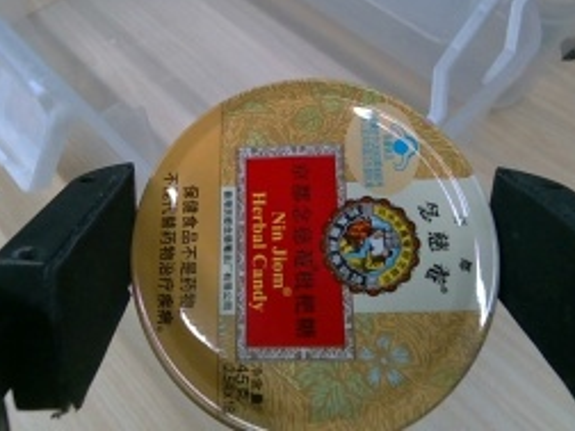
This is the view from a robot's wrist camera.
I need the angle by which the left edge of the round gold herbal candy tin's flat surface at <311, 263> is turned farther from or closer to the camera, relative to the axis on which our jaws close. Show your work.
Normal (right, down, forward): (-0.01, -0.18, -0.98)
Line between the fingertips: (1.00, 0.00, 0.06)
Result: 4° farther from the camera

